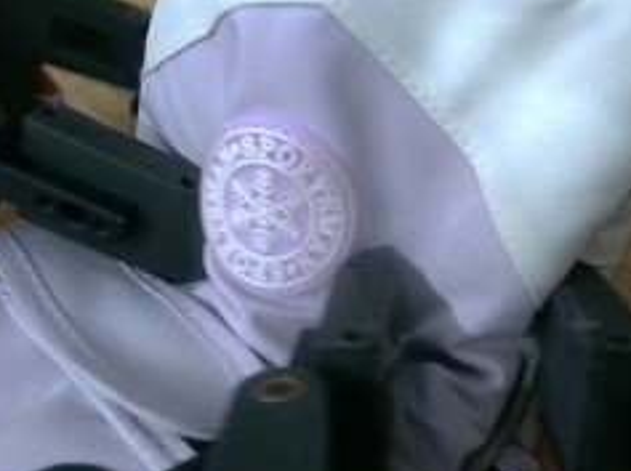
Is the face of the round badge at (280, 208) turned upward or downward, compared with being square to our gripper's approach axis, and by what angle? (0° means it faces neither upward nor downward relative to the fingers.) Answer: 5° downward
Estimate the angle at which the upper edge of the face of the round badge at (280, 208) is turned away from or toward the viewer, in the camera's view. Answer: 17° toward the viewer
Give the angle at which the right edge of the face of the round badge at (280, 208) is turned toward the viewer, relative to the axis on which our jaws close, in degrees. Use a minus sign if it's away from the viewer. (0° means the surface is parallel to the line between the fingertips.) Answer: 2
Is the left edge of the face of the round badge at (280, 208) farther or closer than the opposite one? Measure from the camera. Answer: farther
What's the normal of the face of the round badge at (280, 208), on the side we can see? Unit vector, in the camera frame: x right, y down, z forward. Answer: (-0.17, 0.32, -0.93)
